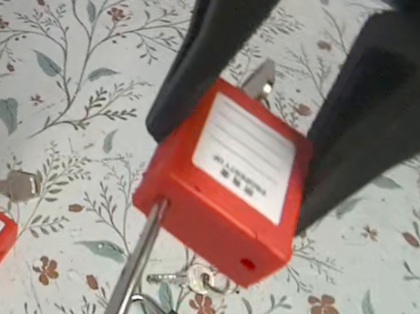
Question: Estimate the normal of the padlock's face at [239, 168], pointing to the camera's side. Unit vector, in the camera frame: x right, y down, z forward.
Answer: [0.54, -0.50, -0.68]

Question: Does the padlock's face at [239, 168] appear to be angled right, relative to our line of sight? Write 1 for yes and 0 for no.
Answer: 1

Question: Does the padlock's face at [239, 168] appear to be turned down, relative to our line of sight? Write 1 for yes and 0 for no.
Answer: 0

